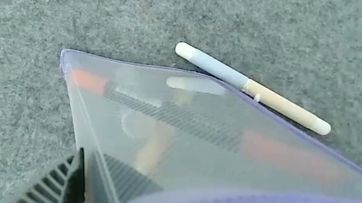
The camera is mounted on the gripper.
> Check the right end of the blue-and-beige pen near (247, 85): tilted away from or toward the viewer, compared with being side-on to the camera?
away
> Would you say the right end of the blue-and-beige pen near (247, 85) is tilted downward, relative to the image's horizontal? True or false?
true
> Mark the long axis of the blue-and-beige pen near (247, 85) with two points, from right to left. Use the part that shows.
(329, 132) and (176, 45)
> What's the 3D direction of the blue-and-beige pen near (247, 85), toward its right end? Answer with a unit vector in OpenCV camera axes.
(0.85, 0.50, 0.13)
